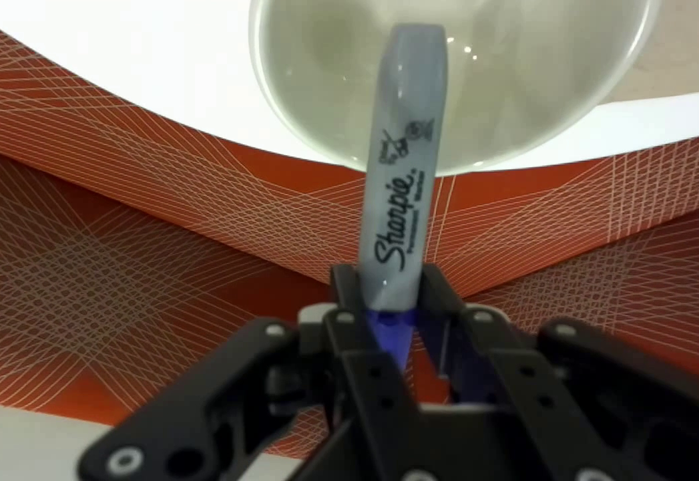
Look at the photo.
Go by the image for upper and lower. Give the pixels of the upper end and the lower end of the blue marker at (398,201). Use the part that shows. (420,24) and (379,365)
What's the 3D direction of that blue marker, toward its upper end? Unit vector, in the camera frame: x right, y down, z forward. (0.08, -0.94, -0.32)
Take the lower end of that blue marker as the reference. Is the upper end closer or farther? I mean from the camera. Closer
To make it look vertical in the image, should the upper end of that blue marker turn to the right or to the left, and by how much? Turn it 7° left
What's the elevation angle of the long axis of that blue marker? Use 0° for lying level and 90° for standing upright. 38°
